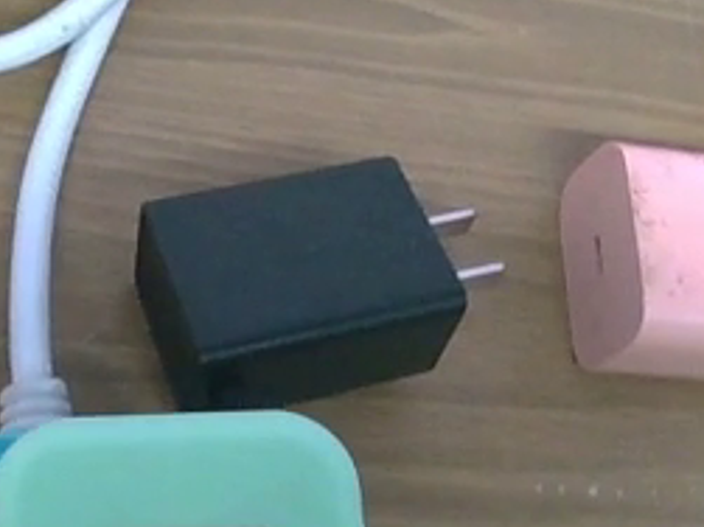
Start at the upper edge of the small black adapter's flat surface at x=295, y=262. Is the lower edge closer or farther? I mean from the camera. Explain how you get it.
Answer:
Normal (right, down, forward): x=0.23, y=-0.56, z=-0.80
Result: closer
